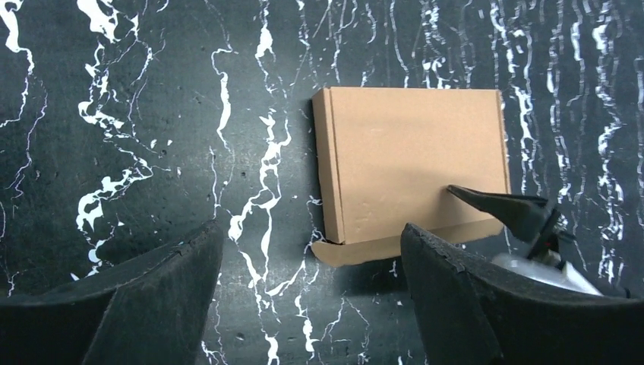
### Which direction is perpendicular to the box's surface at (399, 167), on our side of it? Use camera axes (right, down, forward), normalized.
[0.35, -0.03, -0.94]

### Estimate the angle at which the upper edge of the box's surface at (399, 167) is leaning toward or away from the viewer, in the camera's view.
away by 4°

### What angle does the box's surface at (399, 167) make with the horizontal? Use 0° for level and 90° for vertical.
1°

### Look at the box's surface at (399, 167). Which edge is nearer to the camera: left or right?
left

